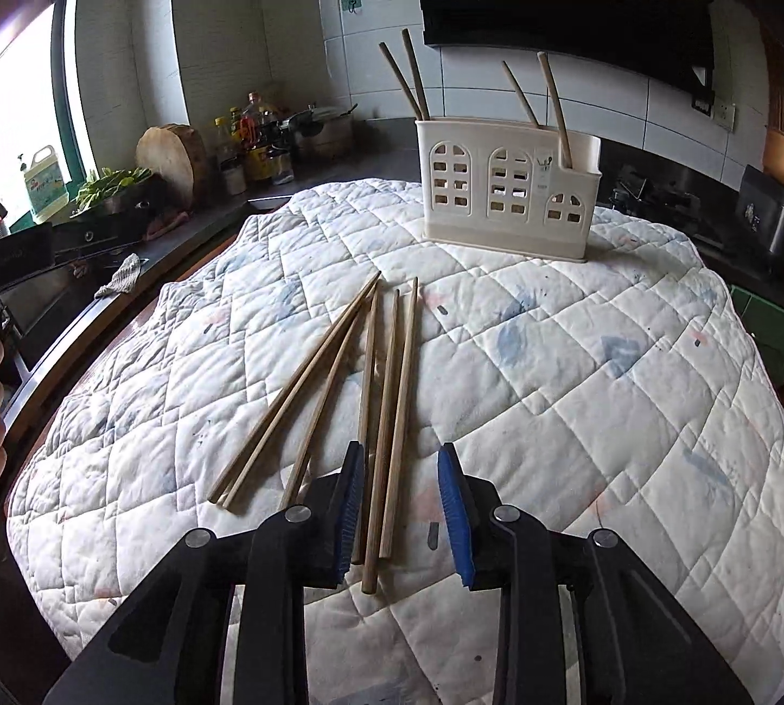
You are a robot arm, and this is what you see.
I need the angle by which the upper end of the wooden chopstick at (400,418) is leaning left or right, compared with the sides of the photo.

6 degrees right

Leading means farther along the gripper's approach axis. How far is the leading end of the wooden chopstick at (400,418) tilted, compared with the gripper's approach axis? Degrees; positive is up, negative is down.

32

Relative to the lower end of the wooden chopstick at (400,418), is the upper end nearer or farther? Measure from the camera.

farther

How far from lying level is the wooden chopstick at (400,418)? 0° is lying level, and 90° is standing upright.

1 degree

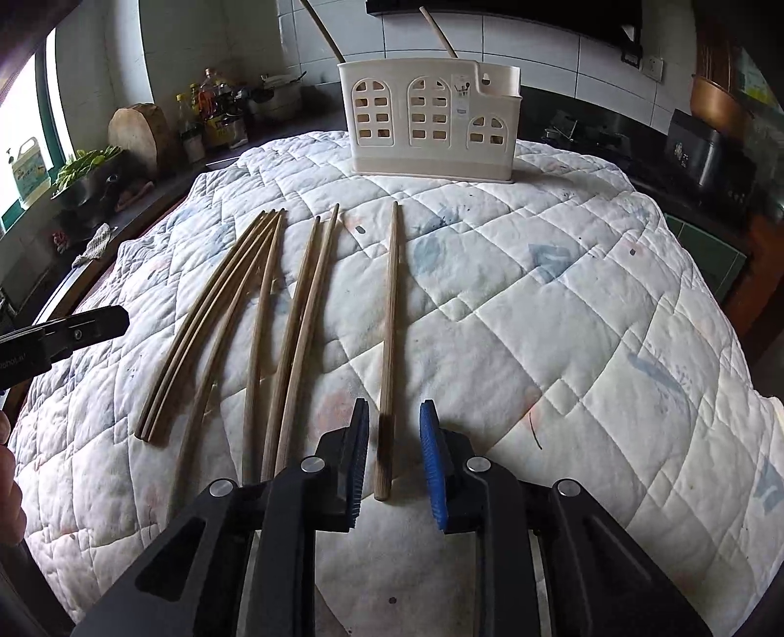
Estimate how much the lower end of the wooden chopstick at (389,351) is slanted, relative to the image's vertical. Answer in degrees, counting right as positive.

-3

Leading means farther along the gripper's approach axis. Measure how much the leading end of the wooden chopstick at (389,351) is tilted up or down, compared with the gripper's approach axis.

37 degrees up

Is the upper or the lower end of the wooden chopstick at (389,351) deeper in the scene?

upper

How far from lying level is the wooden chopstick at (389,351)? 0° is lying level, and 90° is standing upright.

0 degrees

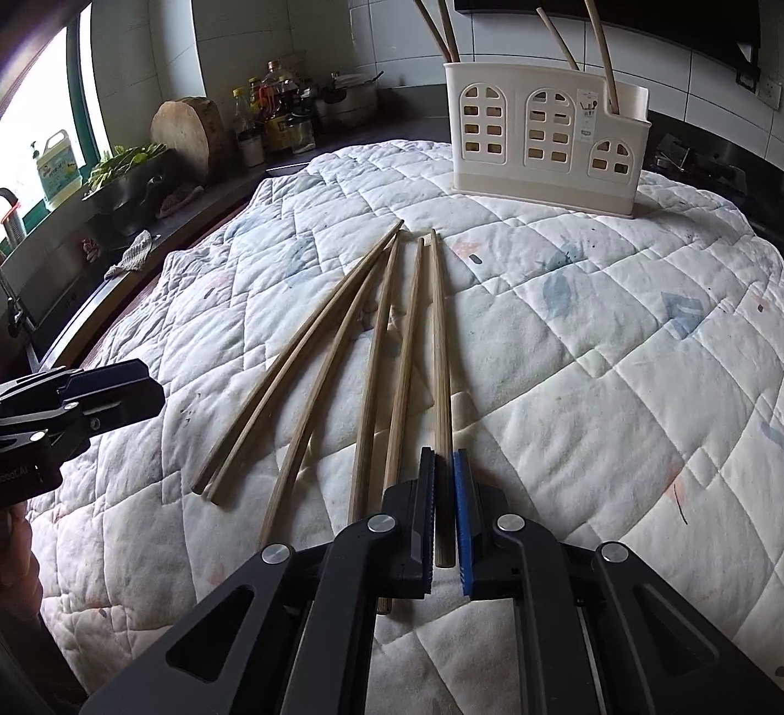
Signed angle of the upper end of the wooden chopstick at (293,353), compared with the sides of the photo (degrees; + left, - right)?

-36

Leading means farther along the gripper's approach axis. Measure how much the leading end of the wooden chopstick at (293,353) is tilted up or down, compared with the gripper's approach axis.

39 degrees up

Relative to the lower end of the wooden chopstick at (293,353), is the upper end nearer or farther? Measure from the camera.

farther

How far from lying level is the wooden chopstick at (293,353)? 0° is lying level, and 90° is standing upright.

1 degree

